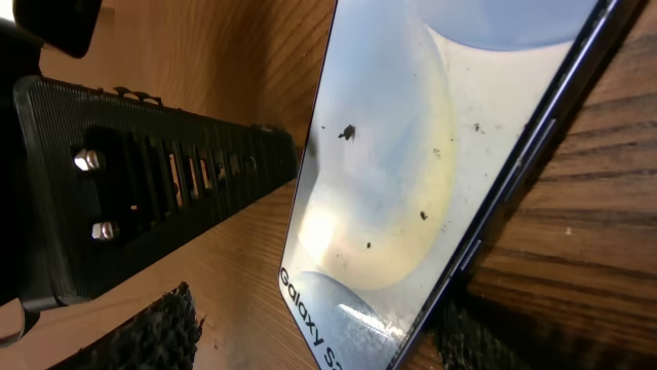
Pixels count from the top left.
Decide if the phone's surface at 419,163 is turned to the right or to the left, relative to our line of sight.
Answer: left
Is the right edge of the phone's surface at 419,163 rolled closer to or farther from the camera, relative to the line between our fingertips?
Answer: closer
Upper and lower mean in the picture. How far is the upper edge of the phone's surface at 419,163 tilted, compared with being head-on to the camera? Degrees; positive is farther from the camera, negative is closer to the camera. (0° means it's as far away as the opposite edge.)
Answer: -7
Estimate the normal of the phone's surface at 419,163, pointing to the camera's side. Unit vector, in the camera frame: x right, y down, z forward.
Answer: (-0.77, 0.15, -0.62)
